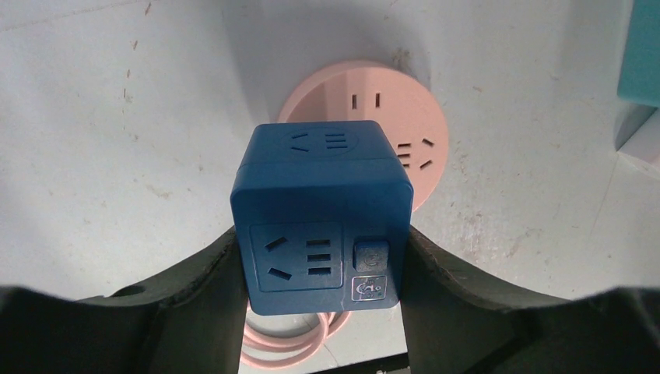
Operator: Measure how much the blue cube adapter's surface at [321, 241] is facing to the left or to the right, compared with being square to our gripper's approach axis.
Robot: 4 degrees right
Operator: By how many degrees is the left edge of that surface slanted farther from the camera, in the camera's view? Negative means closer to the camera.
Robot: -3
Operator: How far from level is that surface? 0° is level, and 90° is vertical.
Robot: 5 degrees
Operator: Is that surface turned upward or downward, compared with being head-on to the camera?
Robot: down
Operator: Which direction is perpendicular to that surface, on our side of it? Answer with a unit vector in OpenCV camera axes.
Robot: [0.07, 0.43, -0.90]
